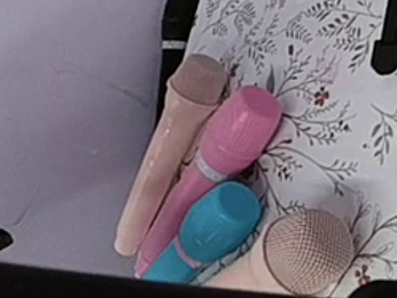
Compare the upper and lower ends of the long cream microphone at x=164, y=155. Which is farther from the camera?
lower

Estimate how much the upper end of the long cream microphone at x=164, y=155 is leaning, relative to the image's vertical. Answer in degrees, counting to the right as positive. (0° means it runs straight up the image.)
25

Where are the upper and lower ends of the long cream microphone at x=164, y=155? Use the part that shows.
x=211, y=59 and x=121, y=254

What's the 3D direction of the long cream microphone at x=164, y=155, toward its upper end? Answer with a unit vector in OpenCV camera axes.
(0.39, -0.77, -0.50)

